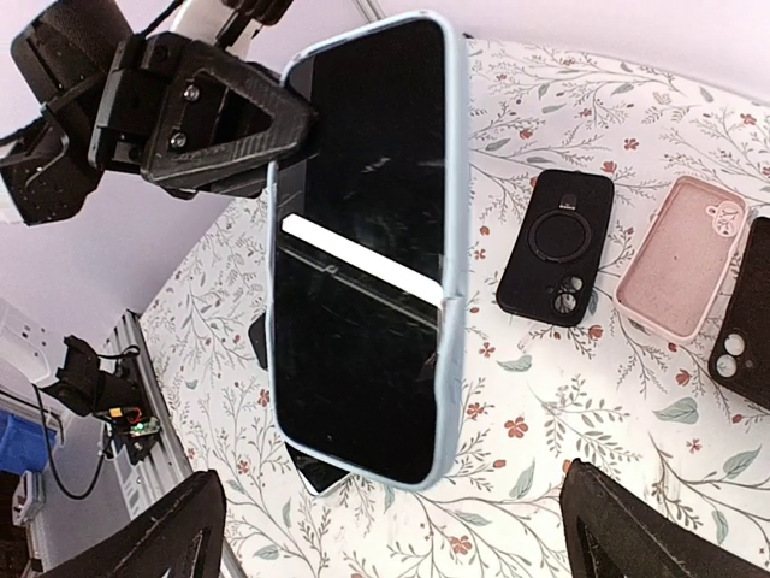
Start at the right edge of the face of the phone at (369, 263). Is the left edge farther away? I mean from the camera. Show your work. Normal (right, down, forward): x=-0.57, y=0.04, z=-0.82
Result: yep
